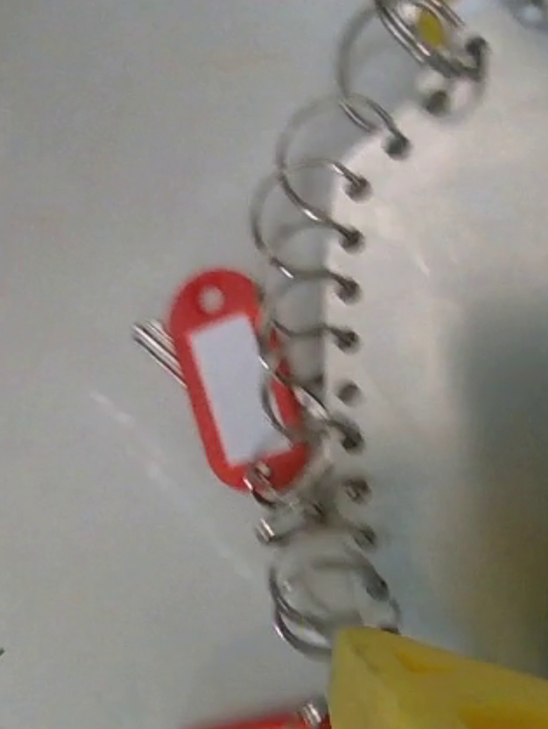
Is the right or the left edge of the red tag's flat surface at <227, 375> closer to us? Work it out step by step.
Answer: Normal (right, down, forward): [-0.28, -0.01, -0.96]
Result: The right edge.
